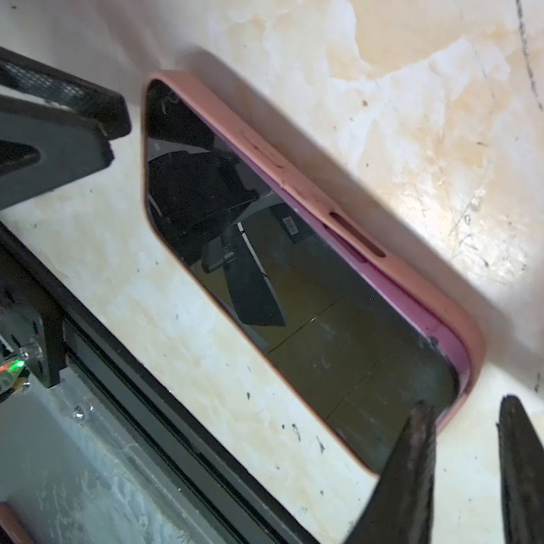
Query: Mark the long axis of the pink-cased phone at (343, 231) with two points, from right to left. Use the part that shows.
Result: (489, 365) and (162, 65)
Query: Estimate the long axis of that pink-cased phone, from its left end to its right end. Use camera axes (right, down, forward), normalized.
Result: x=0.62, y=0.65, z=-0.45
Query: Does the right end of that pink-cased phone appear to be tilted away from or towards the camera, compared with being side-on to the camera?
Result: Towards the camera
